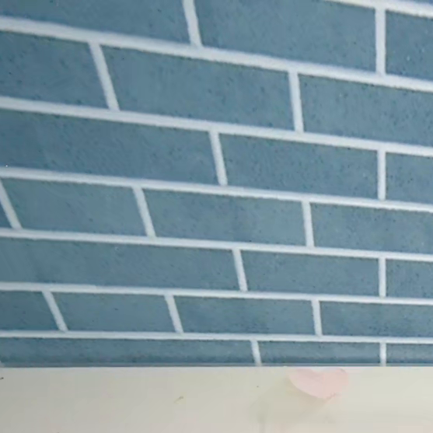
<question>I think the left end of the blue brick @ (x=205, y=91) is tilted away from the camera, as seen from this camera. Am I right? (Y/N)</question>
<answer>Y</answer>
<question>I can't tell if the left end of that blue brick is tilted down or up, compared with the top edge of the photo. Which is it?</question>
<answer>up</answer>
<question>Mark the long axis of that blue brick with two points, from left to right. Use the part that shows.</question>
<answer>(x=109, y=77) and (x=290, y=103)</answer>
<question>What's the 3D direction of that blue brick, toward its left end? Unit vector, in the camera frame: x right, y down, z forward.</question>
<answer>(-0.98, 0.03, 0.18)</answer>
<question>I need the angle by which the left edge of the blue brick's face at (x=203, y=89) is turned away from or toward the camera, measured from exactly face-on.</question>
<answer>away from the camera by 10°</answer>
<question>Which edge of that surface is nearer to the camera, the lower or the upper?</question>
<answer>the upper edge</answer>
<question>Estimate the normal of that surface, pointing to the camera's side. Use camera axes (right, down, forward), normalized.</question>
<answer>(-0.16, 0.39, -0.91)</answer>
